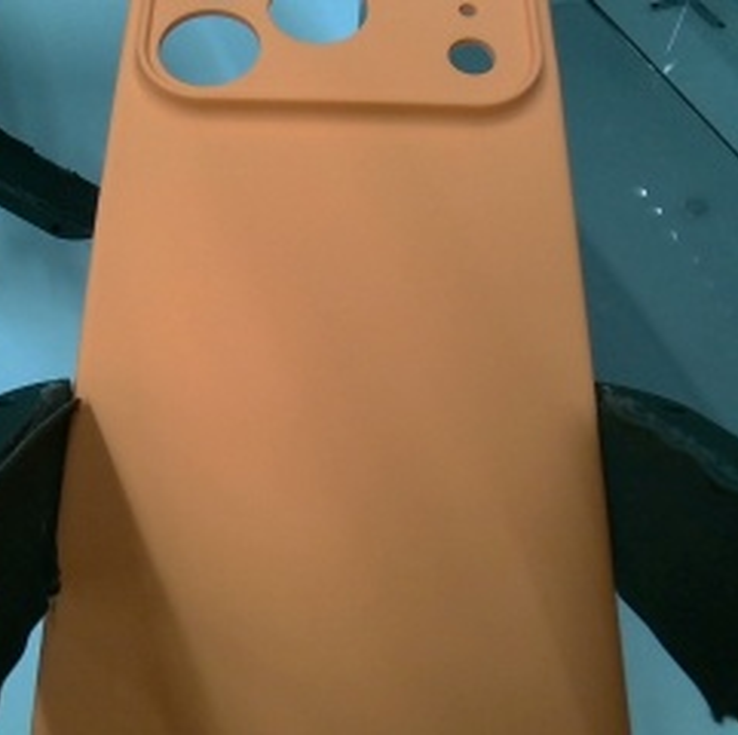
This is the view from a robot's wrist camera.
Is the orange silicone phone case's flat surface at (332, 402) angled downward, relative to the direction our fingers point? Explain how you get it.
Normal (right, down, forward): x=0.13, y=-0.24, z=-0.96
Fingers: x=-0.16, y=-0.31, z=0.94
Result: no

